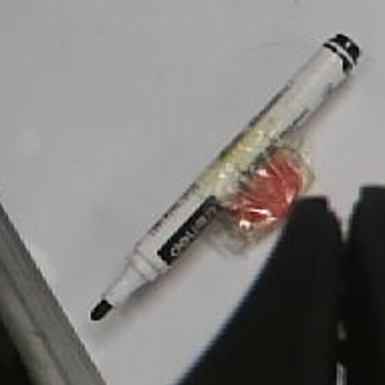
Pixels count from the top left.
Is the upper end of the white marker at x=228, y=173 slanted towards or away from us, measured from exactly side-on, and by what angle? Away from us by 7 degrees.
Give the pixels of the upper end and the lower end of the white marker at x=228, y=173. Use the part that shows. x=351, y=40 and x=93, y=319
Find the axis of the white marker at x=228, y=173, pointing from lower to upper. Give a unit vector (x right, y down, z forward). x=0.68, y=-0.73, z=0.08
